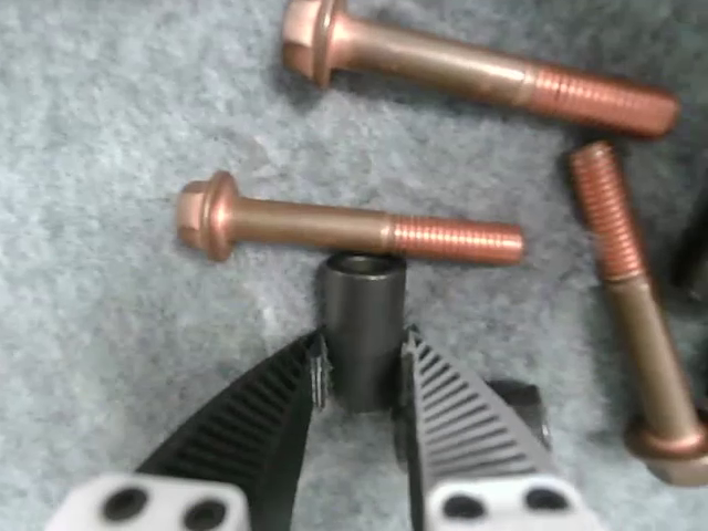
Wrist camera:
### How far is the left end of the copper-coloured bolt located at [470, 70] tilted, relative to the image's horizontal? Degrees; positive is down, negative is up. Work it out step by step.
Ends: left [283, 27]; right [675, 118]
Result: -13

